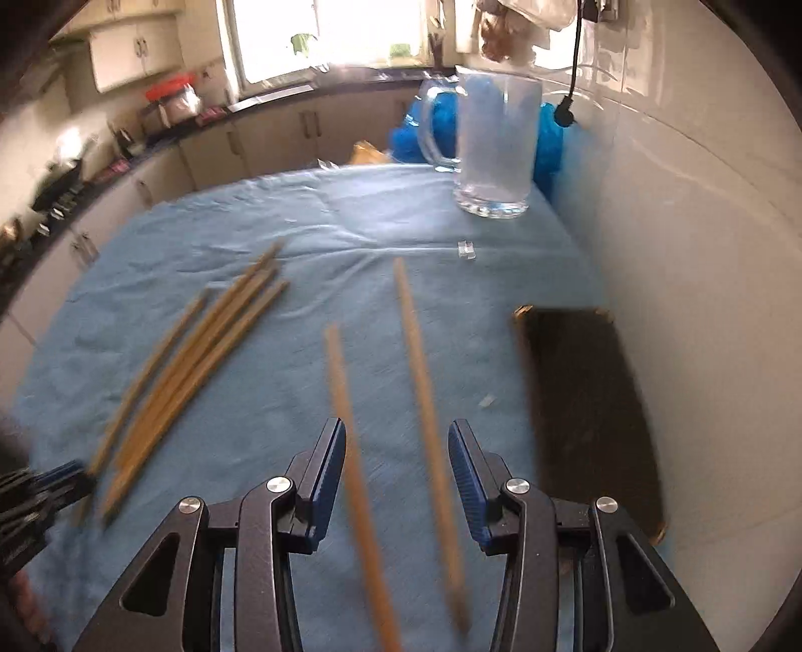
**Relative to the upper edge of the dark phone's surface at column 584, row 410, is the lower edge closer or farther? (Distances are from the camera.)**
closer

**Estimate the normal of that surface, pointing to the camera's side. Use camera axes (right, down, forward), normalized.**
x=-0.10, y=-0.64, z=-0.76

